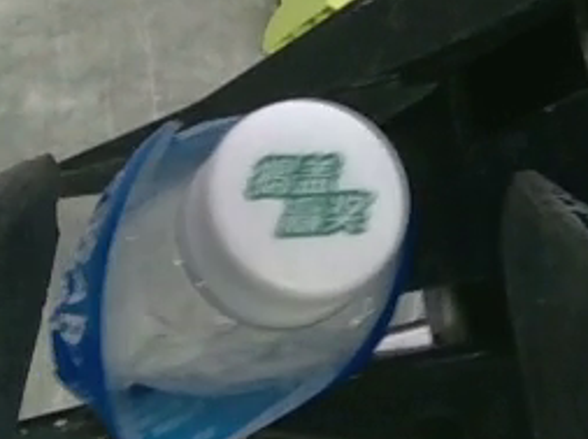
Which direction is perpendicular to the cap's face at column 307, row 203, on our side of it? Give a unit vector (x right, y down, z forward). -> x=0.22, y=-0.21, z=-0.95
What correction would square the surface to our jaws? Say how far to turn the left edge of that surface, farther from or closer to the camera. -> turn it farther from the camera by 14 degrees
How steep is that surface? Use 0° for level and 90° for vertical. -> 31 degrees
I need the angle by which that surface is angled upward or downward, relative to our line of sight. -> up by 14 degrees
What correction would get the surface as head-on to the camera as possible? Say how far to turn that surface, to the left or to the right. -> turn it left by 14 degrees
